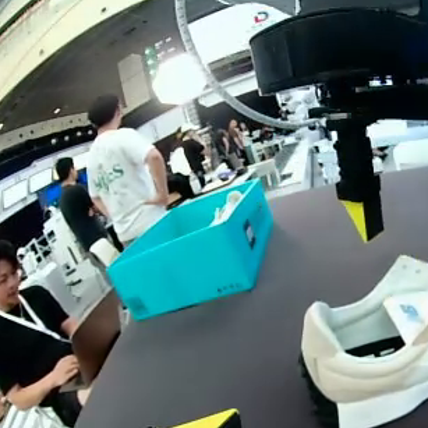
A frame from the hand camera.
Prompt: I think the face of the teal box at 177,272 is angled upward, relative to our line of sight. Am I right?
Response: no

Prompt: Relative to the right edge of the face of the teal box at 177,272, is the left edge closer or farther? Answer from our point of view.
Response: farther

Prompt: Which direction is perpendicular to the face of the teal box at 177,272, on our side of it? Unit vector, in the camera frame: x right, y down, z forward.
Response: (-0.27, 0.33, -0.90)

